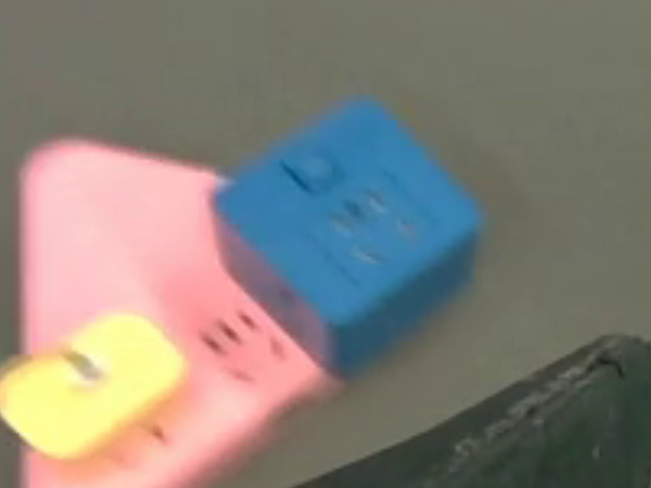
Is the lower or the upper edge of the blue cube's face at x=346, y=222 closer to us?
Lower
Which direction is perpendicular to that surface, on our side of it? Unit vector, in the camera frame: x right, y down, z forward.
[-0.03, -0.37, -0.93]
